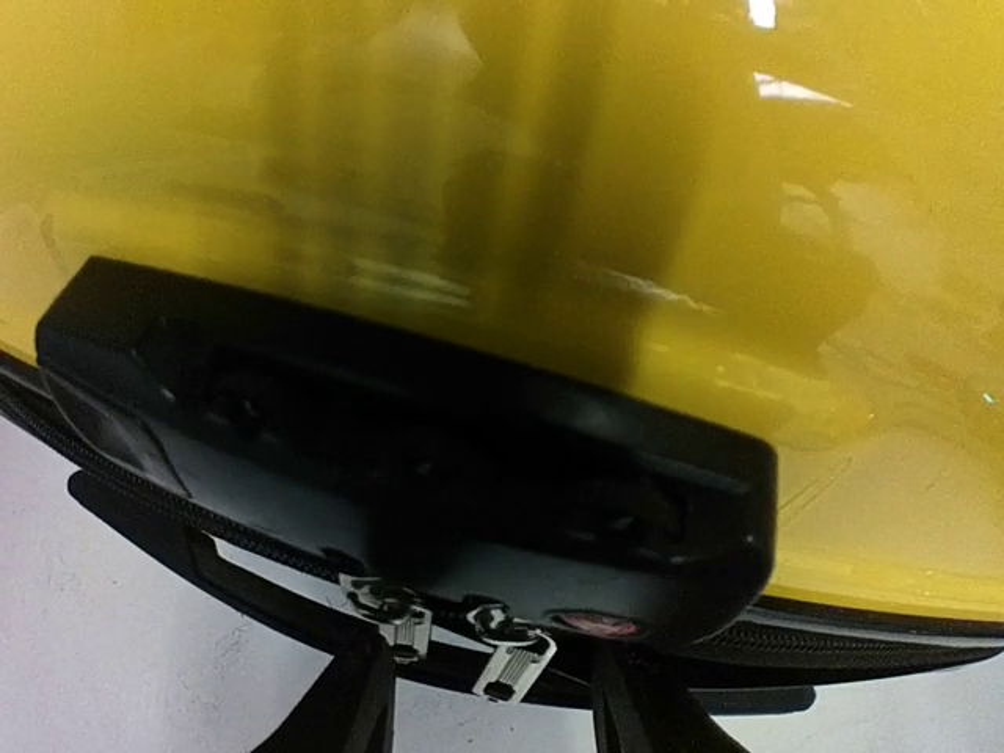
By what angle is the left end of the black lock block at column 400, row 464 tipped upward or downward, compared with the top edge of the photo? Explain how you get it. Ends: left column 38, row 325; right column 773, row 567
Result: upward by 18°
